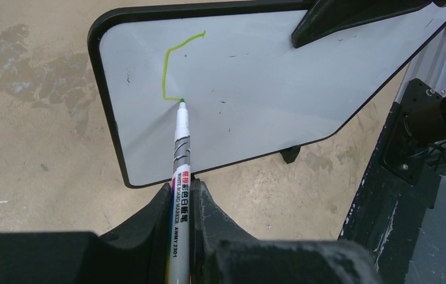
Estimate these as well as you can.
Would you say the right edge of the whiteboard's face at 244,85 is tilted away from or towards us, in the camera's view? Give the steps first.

Normal (right, down, forward): [0.37, 0.80, -0.47]
Result: away from us

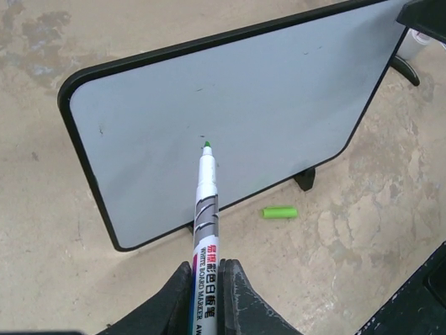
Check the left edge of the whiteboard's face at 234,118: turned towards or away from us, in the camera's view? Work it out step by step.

Normal (right, down, forward): [0.50, 0.70, -0.51]
Result: towards us

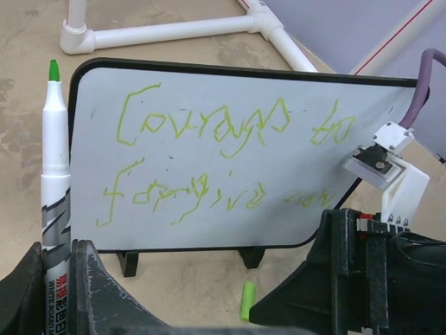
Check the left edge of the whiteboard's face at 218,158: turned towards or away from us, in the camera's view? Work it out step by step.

Normal (right, down, forward): [0.36, 0.65, -0.67]
Result: towards us

